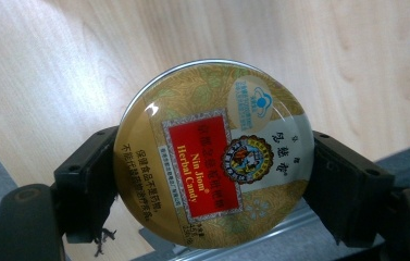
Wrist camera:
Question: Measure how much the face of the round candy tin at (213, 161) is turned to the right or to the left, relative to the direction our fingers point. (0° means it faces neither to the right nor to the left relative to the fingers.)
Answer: 1 deg to the right.

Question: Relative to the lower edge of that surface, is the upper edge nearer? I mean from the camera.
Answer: Yep.

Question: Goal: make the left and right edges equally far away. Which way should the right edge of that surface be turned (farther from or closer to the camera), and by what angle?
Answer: Turn it 8 deg closer to the camera.

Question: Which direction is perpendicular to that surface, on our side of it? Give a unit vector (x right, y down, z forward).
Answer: x=0.10, y=0.25, z=-0.96

